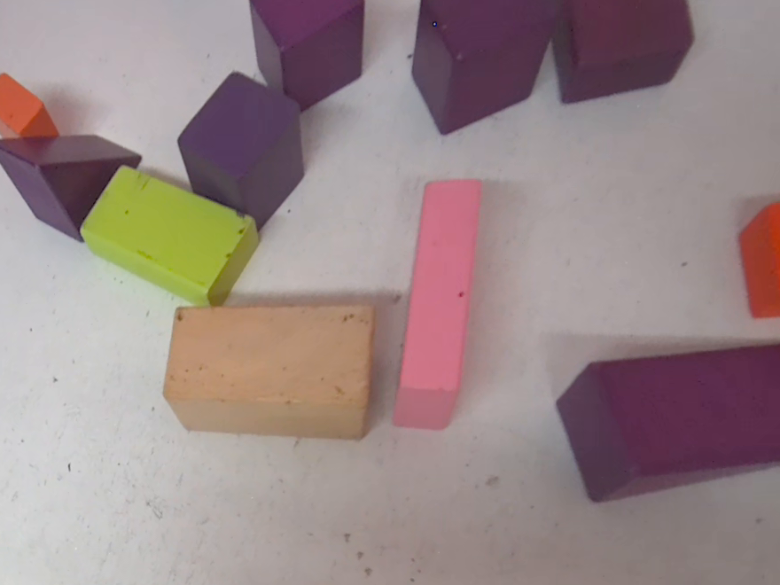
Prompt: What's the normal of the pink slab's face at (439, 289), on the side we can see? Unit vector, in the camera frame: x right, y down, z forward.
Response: x=0.01, y=-0.49, z=-0.87

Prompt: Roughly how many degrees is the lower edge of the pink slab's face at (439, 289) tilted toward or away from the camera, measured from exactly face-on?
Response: 29° toward

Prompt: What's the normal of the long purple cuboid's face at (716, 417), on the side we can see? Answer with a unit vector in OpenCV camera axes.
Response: x=0.34, y=-0.52, z=-0.78

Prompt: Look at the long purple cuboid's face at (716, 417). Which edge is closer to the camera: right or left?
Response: Left

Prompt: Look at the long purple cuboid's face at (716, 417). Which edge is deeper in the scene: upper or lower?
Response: Upper

